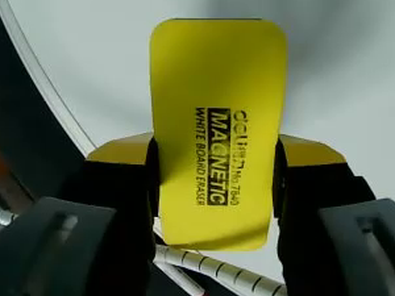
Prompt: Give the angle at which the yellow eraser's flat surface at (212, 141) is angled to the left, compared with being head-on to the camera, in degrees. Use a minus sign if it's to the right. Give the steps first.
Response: Normal (right, down, forward): (-0.08, 0.42, -0.90)
Result: 2

